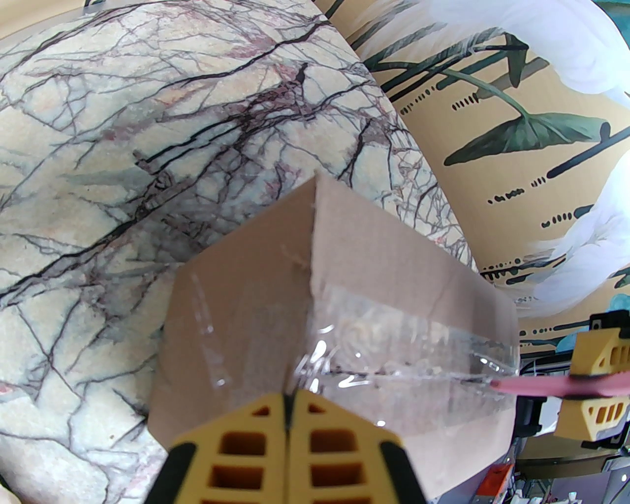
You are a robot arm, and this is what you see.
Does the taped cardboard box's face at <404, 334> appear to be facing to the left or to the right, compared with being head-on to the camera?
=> right
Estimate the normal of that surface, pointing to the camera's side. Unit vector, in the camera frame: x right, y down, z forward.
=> x=0.62, y=-0.22, z=-0.75
